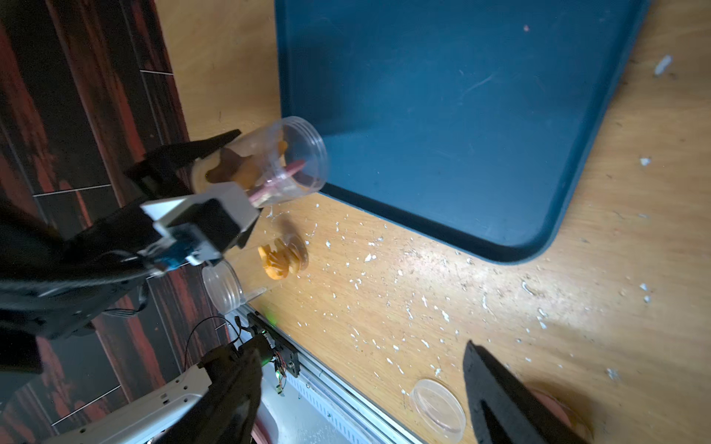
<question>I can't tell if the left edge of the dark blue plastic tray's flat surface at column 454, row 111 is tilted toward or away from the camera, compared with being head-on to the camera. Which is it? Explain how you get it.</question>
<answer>Normal (right, down, forward): x=-0.65, y=0.29, z=-0.70
Result: away from the camera</answer>
